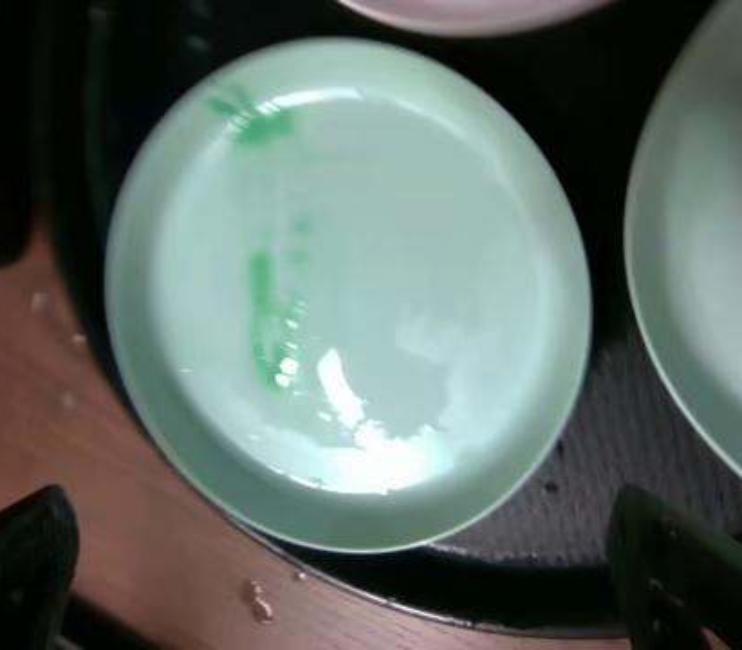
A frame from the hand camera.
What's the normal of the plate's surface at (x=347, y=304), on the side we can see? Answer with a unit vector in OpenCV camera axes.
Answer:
x=-0.32, y=0.16, z=-0.93
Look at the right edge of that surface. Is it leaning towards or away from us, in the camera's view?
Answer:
towards
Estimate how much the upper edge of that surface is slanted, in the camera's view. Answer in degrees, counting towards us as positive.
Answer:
8
